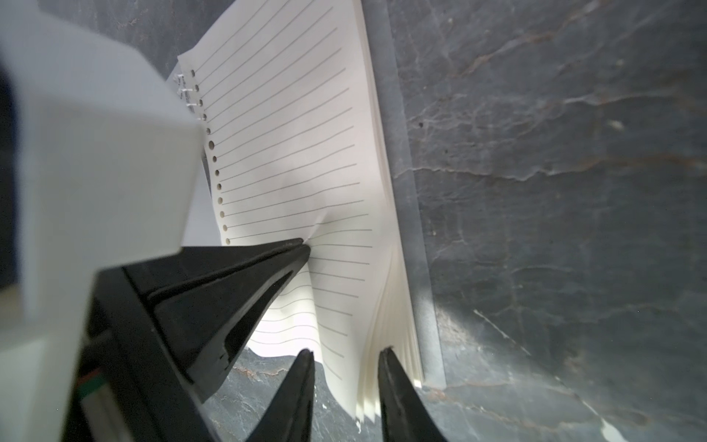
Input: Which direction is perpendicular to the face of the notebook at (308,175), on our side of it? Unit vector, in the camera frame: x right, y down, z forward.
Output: x=-0.52, y=0.15, z=-0.84
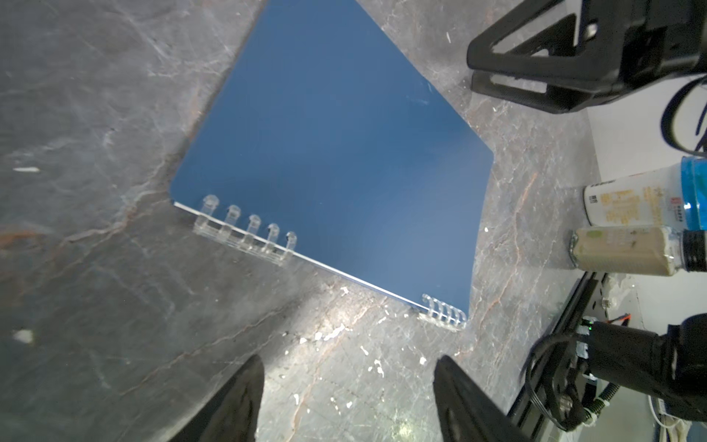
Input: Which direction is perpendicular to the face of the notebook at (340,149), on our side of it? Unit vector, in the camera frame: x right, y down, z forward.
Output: x=0.54, y=-0.08, z=-0.84
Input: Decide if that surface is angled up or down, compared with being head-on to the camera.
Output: up
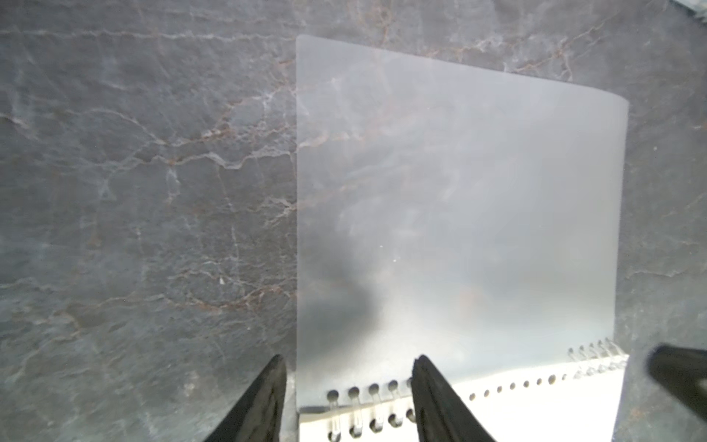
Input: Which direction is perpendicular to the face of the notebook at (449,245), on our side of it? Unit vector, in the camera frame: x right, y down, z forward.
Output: x=0.28, y=0.05, z=-0.96
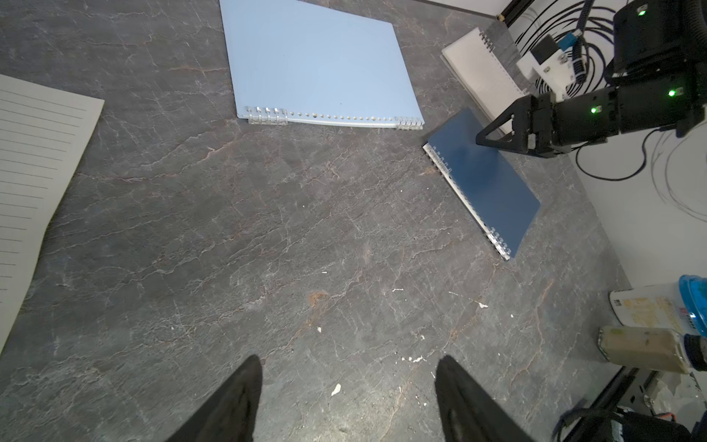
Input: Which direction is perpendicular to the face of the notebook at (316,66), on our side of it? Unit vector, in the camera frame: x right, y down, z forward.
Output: x=0.39, y=-0.30, z=-0.87
